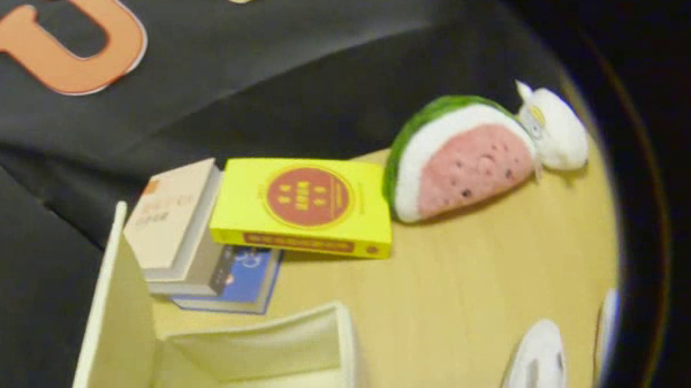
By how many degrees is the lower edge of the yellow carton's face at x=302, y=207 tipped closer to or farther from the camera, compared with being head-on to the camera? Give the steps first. Normal (right, down, forward): x=0.07, y=-0.68, z=-0.73
Result: 40 degrees closer
